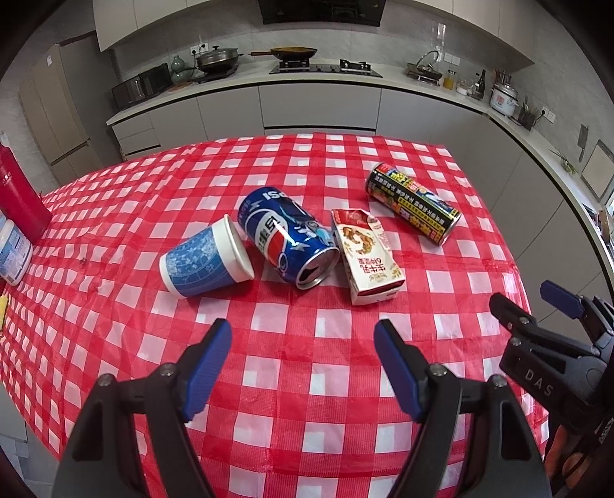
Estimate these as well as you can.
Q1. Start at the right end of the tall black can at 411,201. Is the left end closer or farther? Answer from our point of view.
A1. Farther

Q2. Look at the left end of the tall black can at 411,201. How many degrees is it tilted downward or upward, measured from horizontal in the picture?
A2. 36° upward

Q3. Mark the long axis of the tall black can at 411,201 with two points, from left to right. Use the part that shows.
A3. 369,173 and 451,233

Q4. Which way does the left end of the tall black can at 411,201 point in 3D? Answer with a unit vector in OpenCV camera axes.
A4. (-0.65, -0.62, 0.45)

